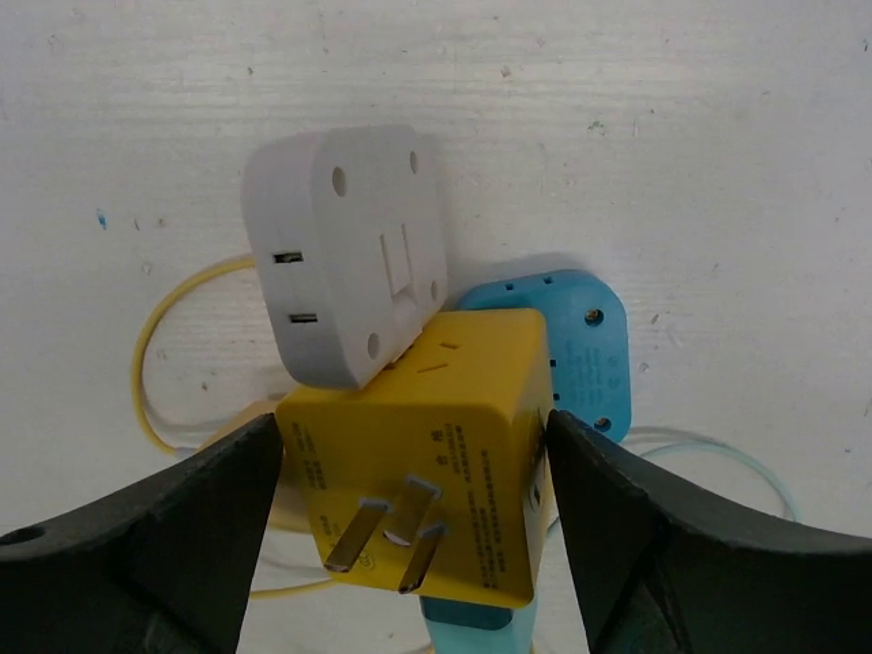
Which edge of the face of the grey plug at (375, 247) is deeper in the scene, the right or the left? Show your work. Normal (right, down, forward): x=0.93, y=-0.03, z=-0.36
Result: Right.
